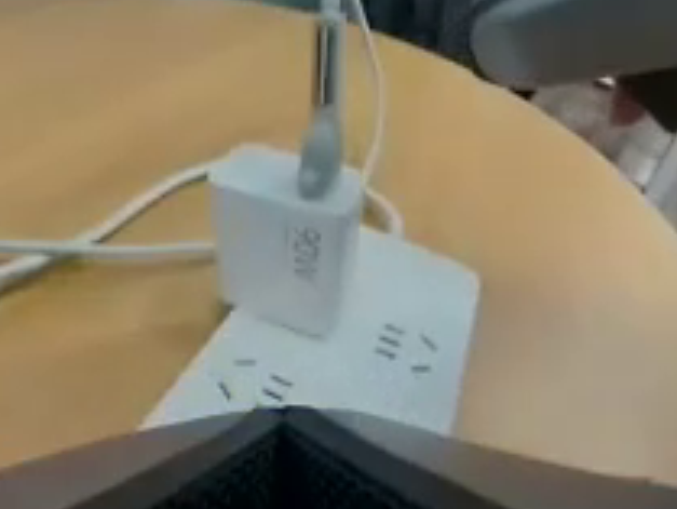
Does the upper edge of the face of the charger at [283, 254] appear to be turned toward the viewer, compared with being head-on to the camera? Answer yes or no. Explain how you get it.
Normal (right, down, forward): [-0.27, 0.59, -0.76]
Result: Yes
